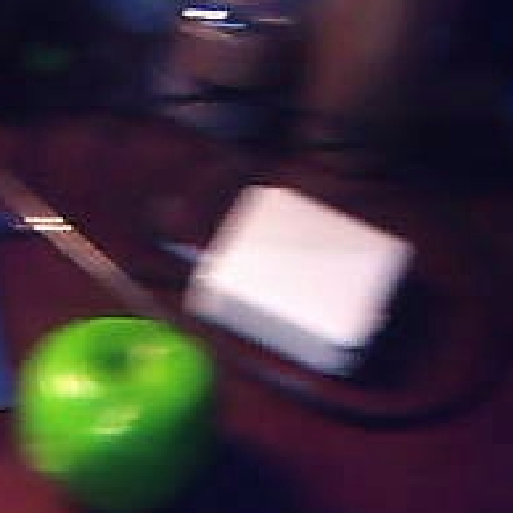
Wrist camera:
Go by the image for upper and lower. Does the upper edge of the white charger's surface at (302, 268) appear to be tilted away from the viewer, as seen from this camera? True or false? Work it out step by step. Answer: Normal (right, down, forward): [0.22, -0.71, -0.66]
Result: True
